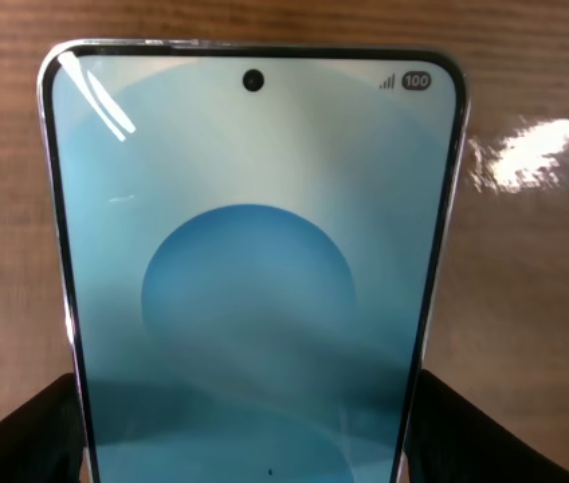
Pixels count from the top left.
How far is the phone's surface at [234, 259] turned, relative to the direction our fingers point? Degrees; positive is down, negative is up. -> -7
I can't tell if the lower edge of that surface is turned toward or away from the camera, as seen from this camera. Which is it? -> Away from the camera.
